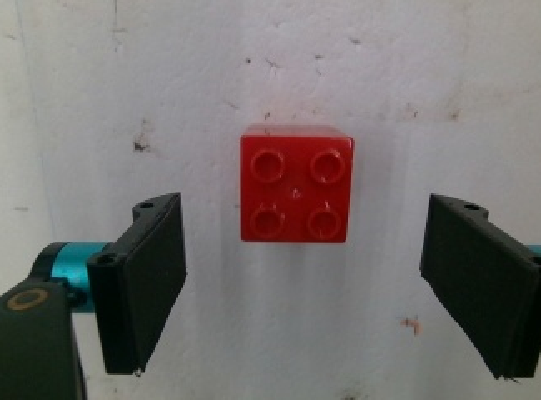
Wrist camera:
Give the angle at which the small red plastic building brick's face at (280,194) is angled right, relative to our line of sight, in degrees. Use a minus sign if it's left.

-1

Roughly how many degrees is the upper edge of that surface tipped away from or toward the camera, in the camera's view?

Toward the camera by 14 degrees

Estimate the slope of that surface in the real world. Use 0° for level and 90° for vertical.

2 degrees

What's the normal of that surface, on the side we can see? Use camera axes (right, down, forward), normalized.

[-0.04, 0.26, -0.97]

